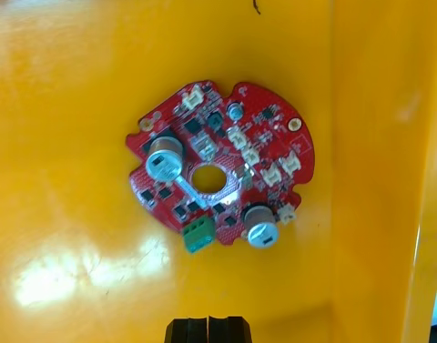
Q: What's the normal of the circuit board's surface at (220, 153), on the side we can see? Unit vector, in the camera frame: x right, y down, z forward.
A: [0.08, 0.51, -0.86]
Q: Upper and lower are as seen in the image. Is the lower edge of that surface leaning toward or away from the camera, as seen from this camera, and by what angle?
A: 28° away from the camera
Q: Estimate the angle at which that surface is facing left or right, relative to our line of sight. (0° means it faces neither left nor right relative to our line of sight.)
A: 6° right
